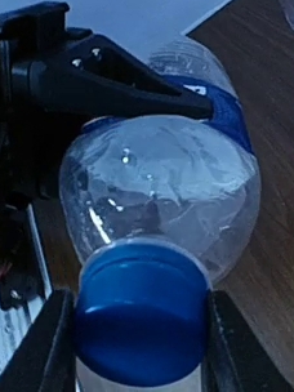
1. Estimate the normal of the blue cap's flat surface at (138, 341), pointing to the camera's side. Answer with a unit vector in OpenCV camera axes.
(-0.05, 0.42, -0.90)
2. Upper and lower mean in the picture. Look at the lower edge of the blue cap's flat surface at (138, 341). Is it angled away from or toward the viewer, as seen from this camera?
away
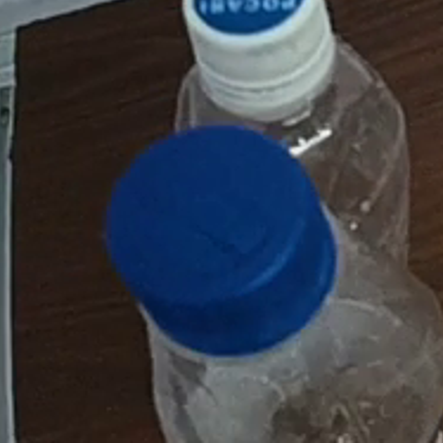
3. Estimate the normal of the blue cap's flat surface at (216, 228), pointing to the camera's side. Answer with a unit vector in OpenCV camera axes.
(-0.14, -0.35, -0.93)
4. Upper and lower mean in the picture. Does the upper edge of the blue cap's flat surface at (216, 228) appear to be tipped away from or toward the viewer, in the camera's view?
away
